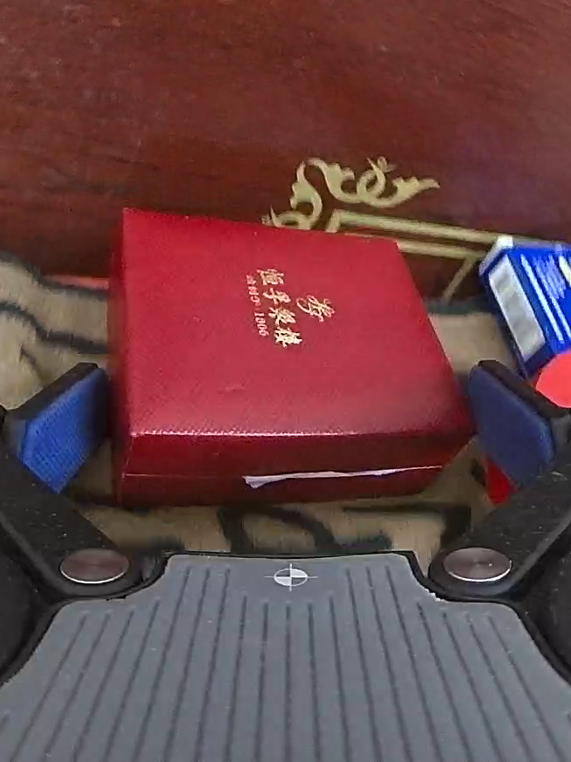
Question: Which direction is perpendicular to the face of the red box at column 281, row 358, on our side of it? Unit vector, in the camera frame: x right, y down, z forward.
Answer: x=0.31, y=-0.54, z=-0.78

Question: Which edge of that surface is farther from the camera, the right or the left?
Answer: the right edge

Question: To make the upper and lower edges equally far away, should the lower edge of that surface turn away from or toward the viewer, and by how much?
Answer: turn it 37° away from the viewer

